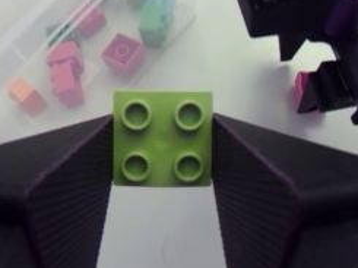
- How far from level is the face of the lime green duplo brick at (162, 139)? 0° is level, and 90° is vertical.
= 24 deg
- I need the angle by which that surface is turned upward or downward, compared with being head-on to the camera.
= 4 deg down
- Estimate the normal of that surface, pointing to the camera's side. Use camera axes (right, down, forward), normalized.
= x=0.04, y=0.06, z=-1.00
